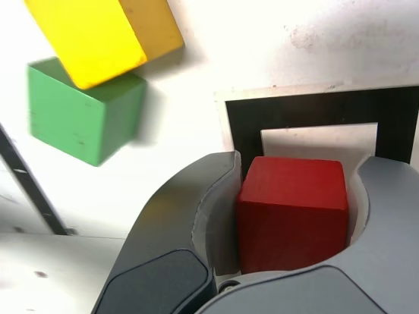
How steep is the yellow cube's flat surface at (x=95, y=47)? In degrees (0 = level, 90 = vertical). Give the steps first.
Normal (right, down, forward): [-0.30, 0.51, -0.81]
Up: [-0.30, 0.48, -0.82]
Result: 2°.
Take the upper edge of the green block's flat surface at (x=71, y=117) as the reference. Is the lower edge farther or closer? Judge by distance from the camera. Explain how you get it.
Normal (right, down, forward): [-0.26, 0.46, -0.85]
Result: Farther.
